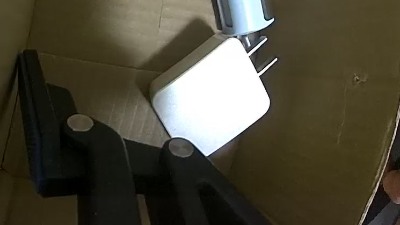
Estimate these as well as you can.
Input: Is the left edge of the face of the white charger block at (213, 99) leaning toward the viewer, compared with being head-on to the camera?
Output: Yep
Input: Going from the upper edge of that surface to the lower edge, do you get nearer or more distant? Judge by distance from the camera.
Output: More distant
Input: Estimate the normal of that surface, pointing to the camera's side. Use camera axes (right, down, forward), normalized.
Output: [0.23, 0.32, -0.92]
